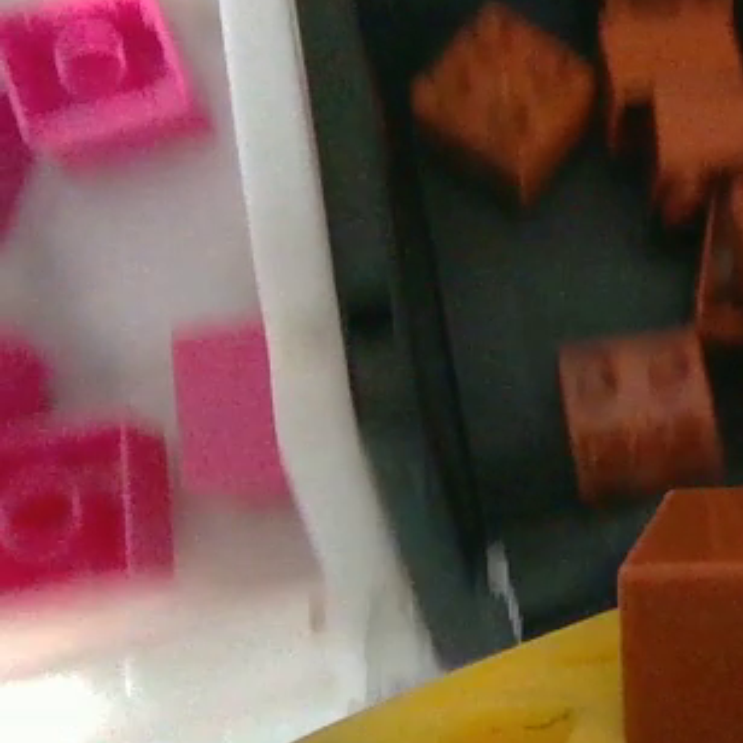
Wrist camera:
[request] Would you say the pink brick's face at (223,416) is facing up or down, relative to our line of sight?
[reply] up
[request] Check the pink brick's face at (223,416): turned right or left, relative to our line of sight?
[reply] left
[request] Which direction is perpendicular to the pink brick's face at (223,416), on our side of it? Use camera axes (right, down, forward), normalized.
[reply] (-0.22, -0.21, -0.95)
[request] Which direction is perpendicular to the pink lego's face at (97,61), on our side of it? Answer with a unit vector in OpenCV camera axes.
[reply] (-0.06, -0.07, -1.00)
